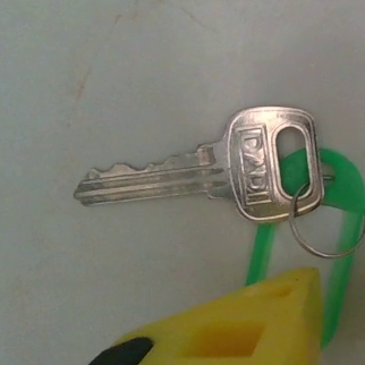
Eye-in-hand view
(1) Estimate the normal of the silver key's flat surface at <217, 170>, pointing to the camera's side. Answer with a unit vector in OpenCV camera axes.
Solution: (-0.31, 0.19, -0.93)
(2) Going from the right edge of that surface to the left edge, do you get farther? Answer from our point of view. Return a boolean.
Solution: True
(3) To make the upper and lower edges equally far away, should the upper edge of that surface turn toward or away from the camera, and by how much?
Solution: Turn it away from the camera by 10 deg.
